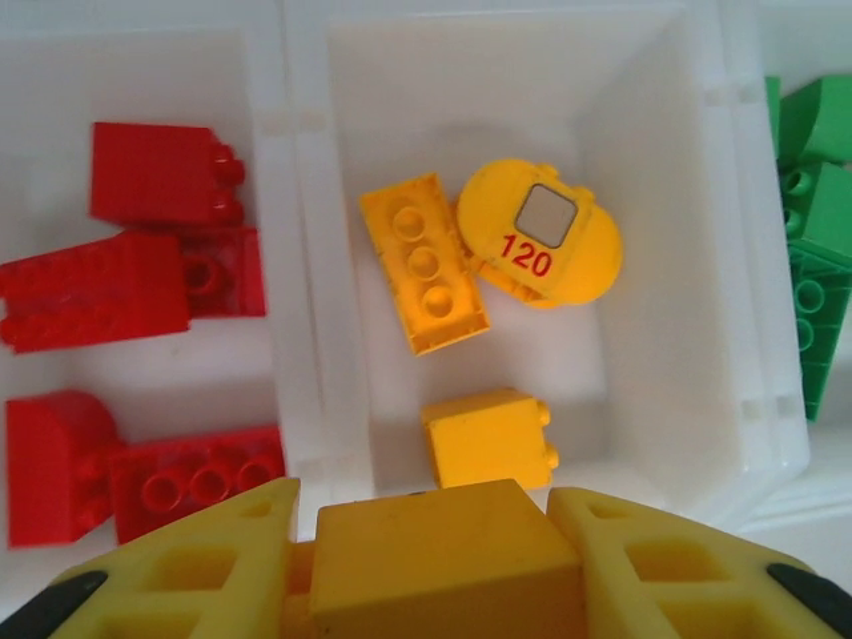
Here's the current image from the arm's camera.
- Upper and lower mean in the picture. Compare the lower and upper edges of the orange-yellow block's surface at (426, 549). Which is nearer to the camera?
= The lower edge.
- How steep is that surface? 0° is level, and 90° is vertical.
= 76 deg.
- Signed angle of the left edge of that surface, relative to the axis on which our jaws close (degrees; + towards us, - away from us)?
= -1
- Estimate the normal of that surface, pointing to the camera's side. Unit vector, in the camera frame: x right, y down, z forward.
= (-0.04, -0.98, -0.21)
